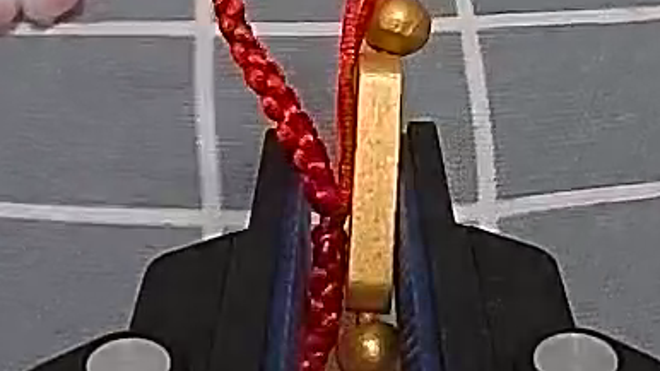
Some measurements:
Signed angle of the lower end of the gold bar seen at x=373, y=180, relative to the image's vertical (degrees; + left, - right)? 3
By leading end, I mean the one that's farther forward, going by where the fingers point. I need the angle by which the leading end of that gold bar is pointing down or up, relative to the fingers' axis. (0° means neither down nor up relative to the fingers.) 52° up
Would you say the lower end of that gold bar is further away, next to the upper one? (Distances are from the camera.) No
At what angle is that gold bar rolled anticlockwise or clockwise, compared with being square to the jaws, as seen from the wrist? 4° clockwise
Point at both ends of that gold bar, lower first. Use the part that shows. x=367, y=314 and x=379, y=45
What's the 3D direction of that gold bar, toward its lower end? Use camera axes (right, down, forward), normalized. [-0.05, 0.99, -0.14]
